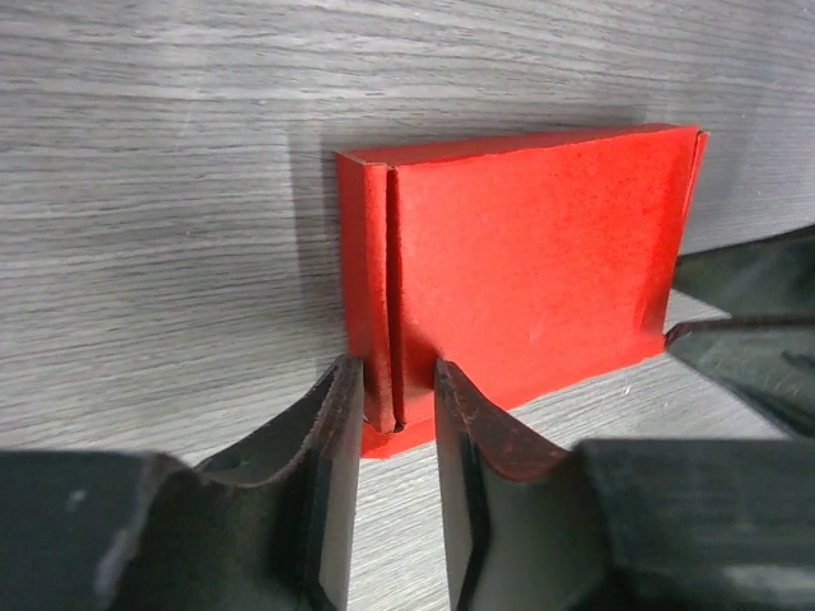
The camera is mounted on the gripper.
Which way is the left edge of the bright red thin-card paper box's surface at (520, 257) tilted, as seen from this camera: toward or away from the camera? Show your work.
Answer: Normal (right, down, forward): x=0.50, y=0.36, z=-0.79
Result: Toward
